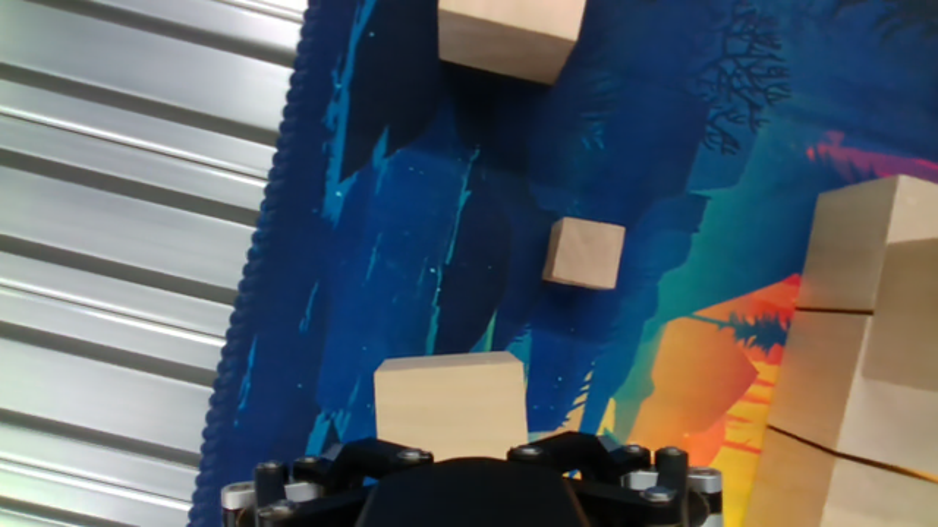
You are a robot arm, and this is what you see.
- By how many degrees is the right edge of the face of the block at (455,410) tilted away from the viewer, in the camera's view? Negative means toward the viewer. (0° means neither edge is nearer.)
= 1
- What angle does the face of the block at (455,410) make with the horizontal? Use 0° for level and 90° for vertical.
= 1°
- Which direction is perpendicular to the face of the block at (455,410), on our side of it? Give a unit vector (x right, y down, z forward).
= x=0.04, y=-0.05, z=-1.00
